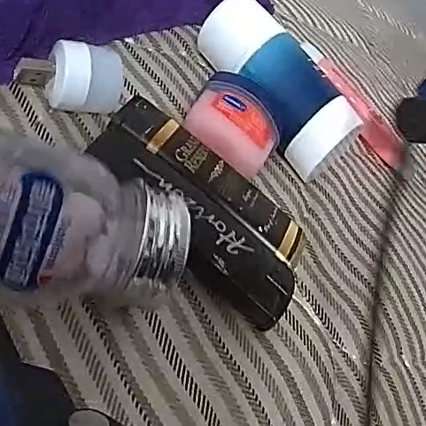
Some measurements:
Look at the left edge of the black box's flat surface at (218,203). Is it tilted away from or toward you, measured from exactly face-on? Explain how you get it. Normal (right, down, forward): (0.50, -0.60, -0.62)
Result: toward me
